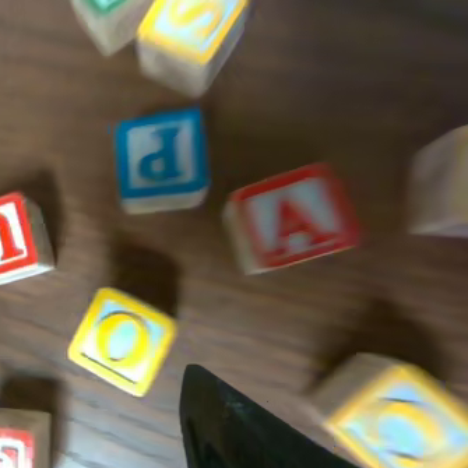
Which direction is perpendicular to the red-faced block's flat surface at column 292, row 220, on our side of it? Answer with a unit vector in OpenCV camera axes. x=0.11, y=-0.13, z=-0.99
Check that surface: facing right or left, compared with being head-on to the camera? right
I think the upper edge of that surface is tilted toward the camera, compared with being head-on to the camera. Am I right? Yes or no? no
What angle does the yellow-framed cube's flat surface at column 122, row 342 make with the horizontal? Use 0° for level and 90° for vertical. 1°
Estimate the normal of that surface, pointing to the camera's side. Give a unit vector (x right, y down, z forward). x=0.11, y=-0.12, z=-0.99
